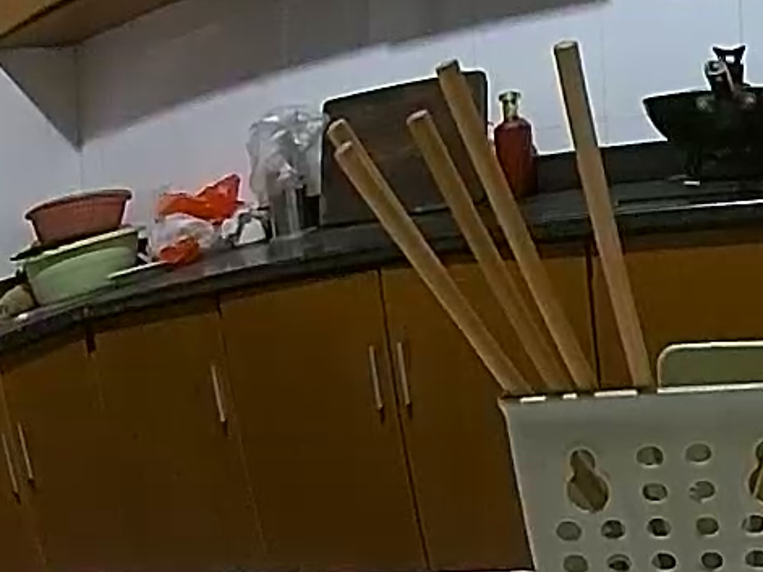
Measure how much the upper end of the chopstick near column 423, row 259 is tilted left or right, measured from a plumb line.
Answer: left by 28°
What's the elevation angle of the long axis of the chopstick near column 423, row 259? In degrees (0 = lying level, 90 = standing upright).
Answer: 60°
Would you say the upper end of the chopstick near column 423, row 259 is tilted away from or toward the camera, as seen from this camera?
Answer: toward
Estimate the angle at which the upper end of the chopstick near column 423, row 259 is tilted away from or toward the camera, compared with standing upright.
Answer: toward by 12°
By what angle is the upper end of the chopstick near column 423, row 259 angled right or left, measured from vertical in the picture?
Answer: left by 35°
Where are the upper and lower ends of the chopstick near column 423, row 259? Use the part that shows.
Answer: column 330, row 123 and column 520, row 394
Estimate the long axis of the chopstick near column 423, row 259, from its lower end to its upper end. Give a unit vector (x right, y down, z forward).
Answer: (-0.60, -0.76, -0.24)
